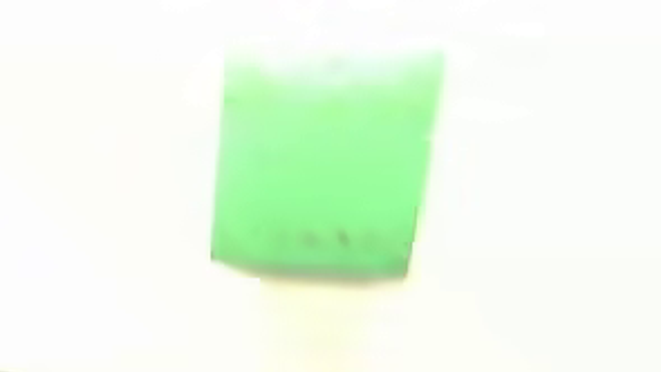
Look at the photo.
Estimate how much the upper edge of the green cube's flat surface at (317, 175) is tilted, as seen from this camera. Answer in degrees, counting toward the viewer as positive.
3

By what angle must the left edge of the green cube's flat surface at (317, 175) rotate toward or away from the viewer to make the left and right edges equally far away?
turn it away from the viewer by 2 degrees

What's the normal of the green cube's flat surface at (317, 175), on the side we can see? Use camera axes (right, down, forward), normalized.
(0.05, 0.07, -1.00)

